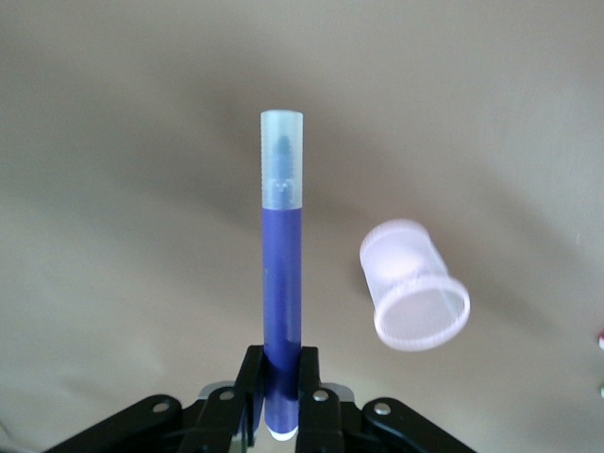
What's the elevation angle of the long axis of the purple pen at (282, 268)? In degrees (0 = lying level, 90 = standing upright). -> 28°
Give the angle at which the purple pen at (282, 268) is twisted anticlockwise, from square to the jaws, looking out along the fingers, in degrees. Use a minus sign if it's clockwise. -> -2
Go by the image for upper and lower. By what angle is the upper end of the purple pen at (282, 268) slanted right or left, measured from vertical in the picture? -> 0°
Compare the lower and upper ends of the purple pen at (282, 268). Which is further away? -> Lower
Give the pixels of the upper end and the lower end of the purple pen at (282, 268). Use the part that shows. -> (283, 110) and (281, 439)
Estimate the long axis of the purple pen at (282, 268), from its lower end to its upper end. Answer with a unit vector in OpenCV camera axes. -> [0.01, -0.99, -0.10]
